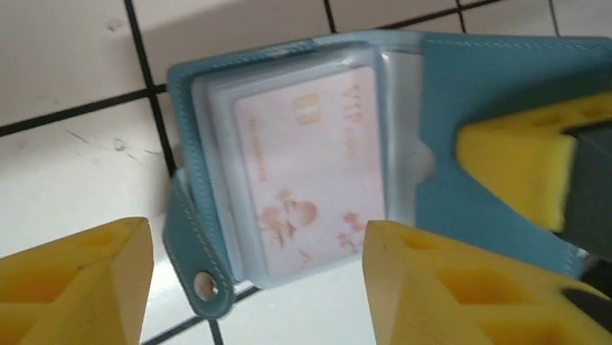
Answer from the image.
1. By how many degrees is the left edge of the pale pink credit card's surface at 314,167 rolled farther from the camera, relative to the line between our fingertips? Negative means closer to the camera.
-14
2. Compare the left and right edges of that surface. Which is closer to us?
The left edge.
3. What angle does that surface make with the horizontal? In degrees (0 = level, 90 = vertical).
24°.
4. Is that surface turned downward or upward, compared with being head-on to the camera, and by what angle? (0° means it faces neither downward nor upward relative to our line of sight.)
Downward by 30°.
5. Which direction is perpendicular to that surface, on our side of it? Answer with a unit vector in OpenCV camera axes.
x=0.33, y=0.48, z=-0.81
